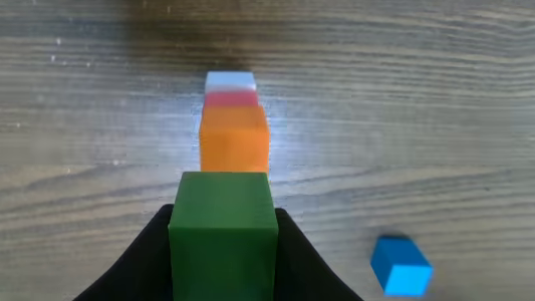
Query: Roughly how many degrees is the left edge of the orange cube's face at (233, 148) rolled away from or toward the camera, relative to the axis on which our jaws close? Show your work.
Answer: Normal (right, down, forward): x=0.07, y=0.40, z=-0.91
Line between the fingertips: x=0.99, y=0.02, z=0.13
Result: 2 degrees away
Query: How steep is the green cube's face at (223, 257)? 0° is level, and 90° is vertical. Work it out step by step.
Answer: Normal (right, down, forward): x=0.11, y=0.34, z=-0.93
Up: x=0.11, y=0.45, z=-0.89
Result: 7 degrees
